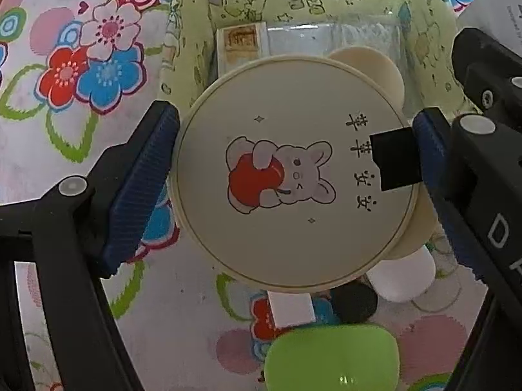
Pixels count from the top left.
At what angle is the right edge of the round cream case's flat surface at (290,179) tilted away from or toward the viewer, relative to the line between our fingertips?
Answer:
toward by 1 degree
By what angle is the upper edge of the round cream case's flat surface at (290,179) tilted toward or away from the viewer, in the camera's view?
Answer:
toward by 3 degrees
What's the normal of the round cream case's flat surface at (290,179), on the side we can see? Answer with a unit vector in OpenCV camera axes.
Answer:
[-0.09, 0.09, -0.99]
